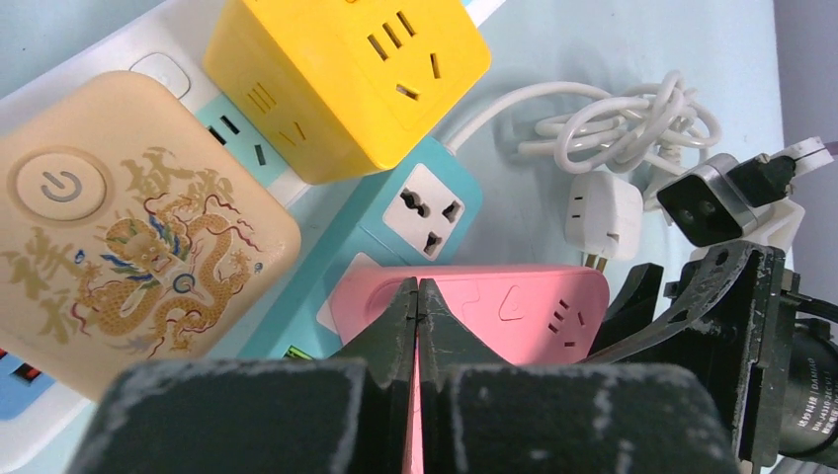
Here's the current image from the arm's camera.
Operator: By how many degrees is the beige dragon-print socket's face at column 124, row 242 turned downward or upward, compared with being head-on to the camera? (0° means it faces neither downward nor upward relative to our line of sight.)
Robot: downward by 2°
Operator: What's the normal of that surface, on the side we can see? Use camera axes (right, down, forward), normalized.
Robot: [0.55, 0.03, -0.83]
